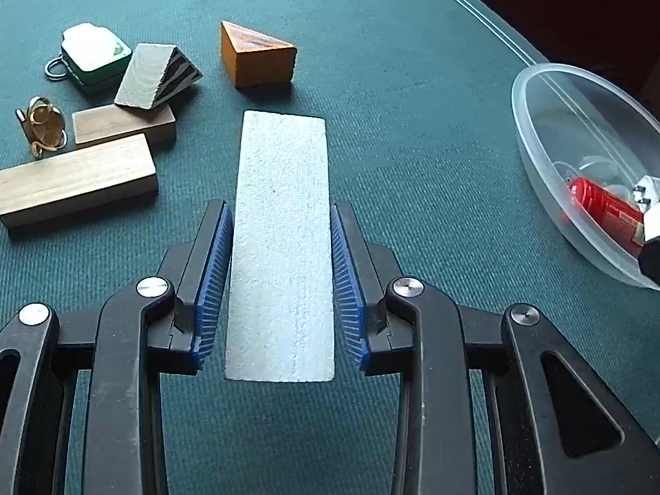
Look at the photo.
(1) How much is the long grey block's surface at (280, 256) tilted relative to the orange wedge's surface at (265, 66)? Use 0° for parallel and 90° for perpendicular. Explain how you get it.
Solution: Normal (right, down, forward): [0.23, -0.33, -0.92]
Other normal: [0.38, 0.84, -0.39]
Result: 80 deg
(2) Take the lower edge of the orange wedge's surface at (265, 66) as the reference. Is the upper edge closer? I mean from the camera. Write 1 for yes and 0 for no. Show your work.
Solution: Normal (right, down, forward): [0.38, 0.84, -0.39]
Result: 1
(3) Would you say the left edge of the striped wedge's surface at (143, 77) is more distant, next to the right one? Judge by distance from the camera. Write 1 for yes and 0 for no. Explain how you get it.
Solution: Normal (right, down, forward): [-0.15, -0.05, -0.99]
Result: 1
